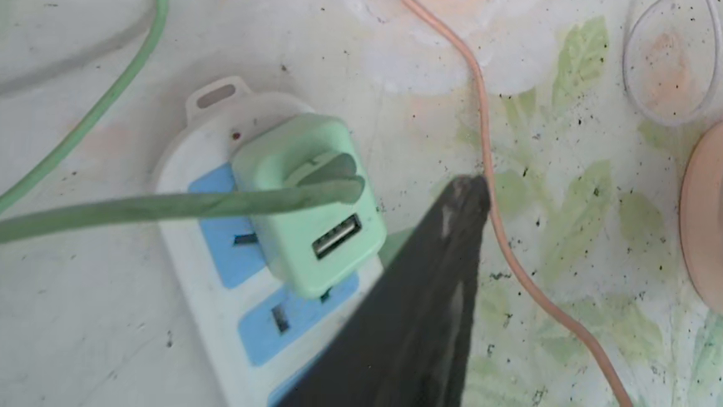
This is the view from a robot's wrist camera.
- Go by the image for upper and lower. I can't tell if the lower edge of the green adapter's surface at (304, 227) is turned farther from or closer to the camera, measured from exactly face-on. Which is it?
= Farther from the camera
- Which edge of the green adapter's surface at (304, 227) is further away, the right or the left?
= The right edge
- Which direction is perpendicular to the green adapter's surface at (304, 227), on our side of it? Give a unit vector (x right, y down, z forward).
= (0.31, 0.19, -0.93)
